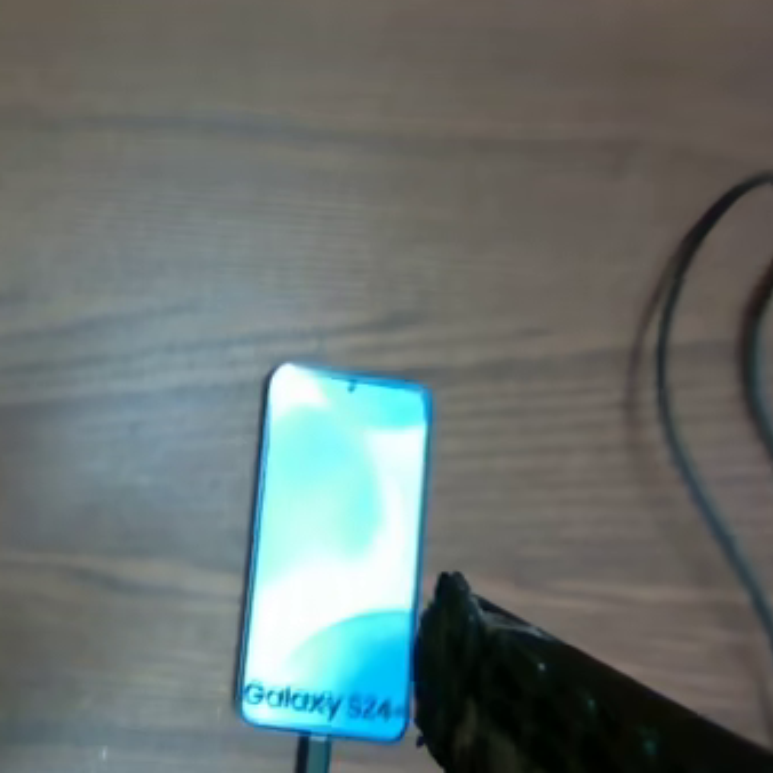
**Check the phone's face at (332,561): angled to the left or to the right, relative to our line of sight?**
right

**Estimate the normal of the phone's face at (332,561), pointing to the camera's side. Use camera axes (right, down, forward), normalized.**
[0.40, -0.10, -0.91]

